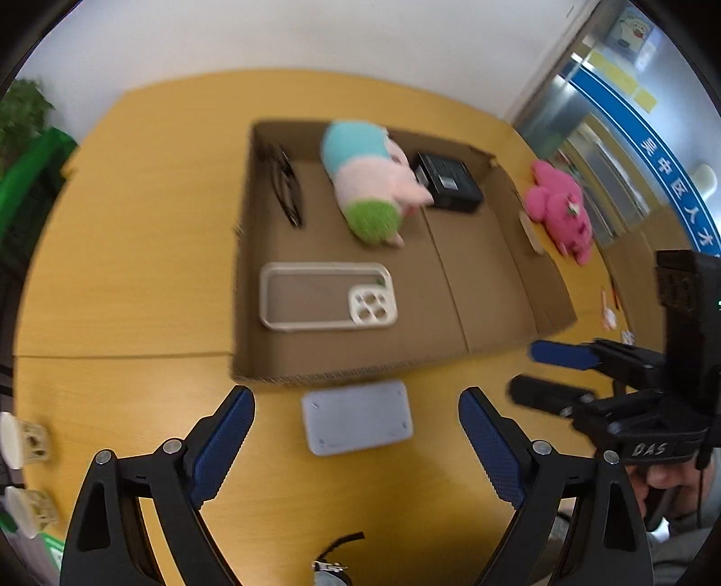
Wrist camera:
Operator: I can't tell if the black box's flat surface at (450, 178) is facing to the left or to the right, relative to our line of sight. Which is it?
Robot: to the right
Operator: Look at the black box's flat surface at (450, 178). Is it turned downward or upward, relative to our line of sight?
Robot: upward
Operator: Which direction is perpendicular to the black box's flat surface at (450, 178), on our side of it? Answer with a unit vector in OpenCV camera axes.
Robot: x=0.27, y=-0.39, z=-0.88
